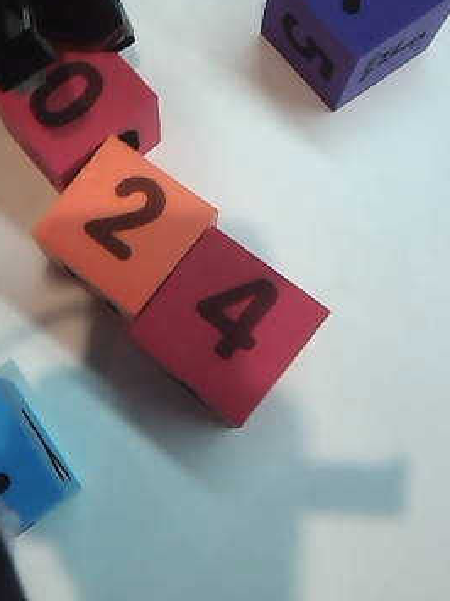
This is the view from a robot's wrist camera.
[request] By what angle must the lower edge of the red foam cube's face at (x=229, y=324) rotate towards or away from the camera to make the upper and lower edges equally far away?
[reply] turn it away from the camera by 8 degrees
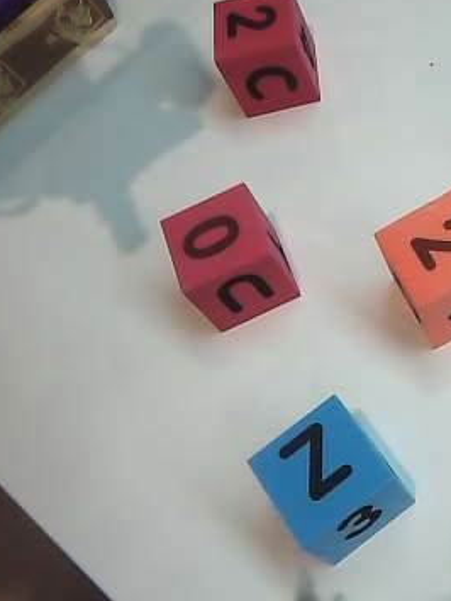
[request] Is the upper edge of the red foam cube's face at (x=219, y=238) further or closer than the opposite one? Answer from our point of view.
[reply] further
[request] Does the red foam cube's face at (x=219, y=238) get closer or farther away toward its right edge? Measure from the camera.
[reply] closer
